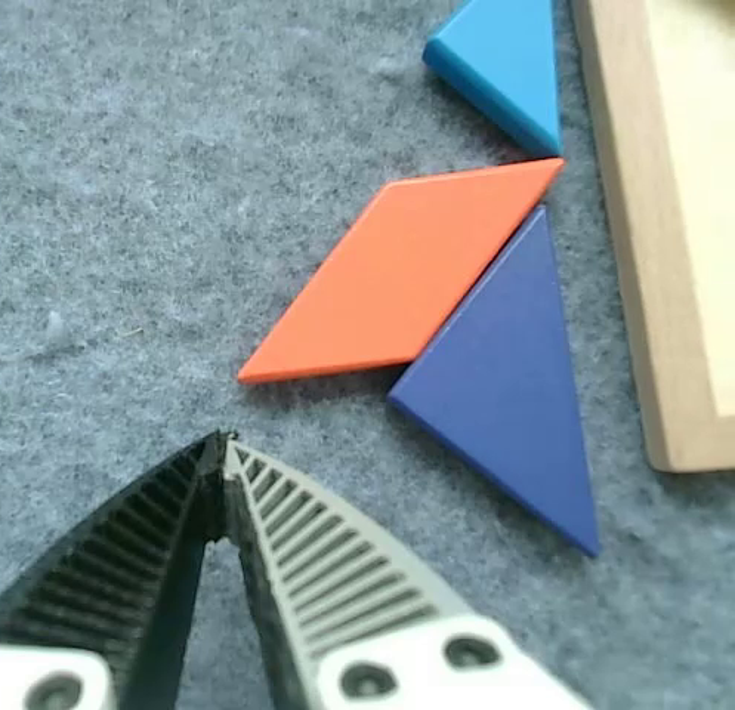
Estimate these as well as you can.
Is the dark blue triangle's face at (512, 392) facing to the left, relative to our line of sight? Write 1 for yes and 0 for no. 0
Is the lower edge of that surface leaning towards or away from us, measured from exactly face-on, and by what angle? 4 degrees towards
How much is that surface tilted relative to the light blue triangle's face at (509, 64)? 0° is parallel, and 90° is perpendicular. 2 degrees
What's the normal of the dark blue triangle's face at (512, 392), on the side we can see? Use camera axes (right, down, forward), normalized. (0.08, -0.12, -0.99)
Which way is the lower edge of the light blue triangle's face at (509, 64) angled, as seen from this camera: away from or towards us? Towards
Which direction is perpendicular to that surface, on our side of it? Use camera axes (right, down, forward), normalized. (0.07, -0.09, -0.99)
